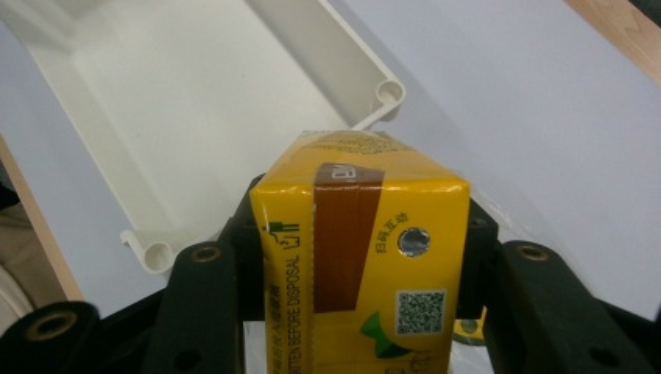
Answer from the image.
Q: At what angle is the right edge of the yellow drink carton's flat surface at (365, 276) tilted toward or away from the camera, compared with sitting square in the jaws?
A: 0°.
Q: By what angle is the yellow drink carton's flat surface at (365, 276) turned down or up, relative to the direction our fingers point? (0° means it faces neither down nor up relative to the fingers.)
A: 5° up.
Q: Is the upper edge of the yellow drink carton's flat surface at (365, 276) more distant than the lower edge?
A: No.
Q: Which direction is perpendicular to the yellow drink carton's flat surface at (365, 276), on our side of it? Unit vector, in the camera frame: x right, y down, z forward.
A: [0.00, 0.22, -0.97]
